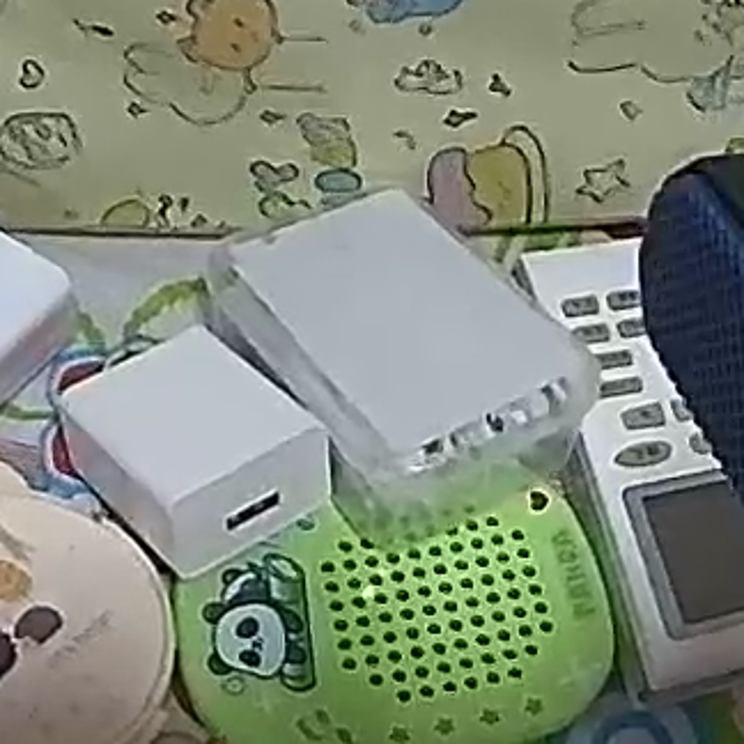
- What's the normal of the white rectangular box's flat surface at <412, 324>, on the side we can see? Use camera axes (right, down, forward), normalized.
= (0.08, -0.66, -0.75)
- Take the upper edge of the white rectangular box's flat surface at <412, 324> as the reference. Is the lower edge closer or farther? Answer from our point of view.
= Closer.
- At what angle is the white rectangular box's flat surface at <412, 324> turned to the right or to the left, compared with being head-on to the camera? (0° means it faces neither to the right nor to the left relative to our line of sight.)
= To the right by 7 degrees.
